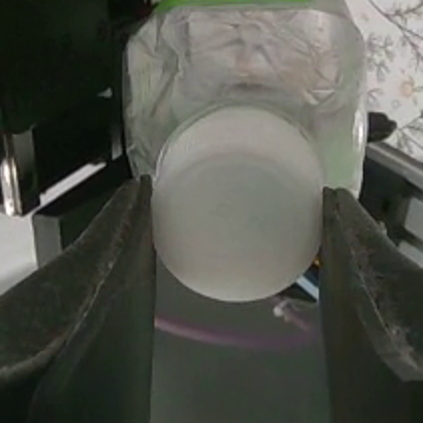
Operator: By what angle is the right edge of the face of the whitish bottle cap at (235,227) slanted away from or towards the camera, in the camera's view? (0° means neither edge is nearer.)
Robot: 2 deg towards
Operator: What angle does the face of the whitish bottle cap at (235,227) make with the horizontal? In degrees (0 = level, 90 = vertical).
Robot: 54 deg
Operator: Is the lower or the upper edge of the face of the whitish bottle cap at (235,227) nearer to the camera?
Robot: upper
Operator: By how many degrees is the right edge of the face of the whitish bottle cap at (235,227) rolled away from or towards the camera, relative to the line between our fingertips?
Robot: 1 deg towards
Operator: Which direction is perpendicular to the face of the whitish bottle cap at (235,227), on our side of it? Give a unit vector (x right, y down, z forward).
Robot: [-0.07, 0.39, -0.92]
